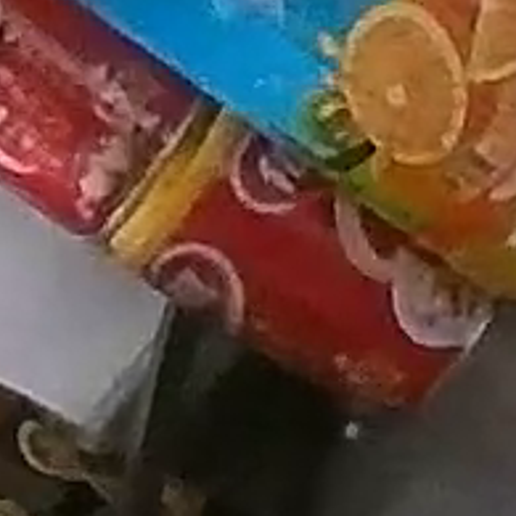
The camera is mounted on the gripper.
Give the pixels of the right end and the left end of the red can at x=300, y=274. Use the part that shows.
x=454, y=378 and x=148, y=170
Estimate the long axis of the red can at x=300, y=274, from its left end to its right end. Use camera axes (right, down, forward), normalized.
(0.81, 0.53, 0.25)
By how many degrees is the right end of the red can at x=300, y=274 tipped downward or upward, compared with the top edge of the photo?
34 degrees down
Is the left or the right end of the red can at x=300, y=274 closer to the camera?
left
